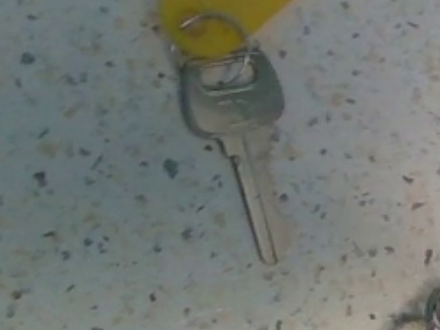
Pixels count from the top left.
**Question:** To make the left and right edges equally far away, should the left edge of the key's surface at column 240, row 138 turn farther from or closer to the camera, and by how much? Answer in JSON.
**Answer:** {"turn": "farther", "degrees": 17}

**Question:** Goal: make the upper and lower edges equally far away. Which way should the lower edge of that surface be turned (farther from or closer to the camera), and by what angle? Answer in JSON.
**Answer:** {"turn": "farther", "degrees": 6}

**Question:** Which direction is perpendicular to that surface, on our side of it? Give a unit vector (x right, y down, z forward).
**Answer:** (0.26, -0.07, -0.96)

